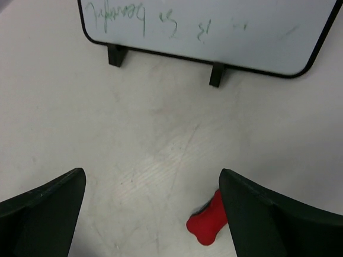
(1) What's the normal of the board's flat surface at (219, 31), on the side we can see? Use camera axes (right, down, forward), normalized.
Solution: [-0.35, 0.58, -0.74]
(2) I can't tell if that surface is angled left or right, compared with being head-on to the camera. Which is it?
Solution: Left
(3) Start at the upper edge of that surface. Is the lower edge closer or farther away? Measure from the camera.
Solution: Farther away
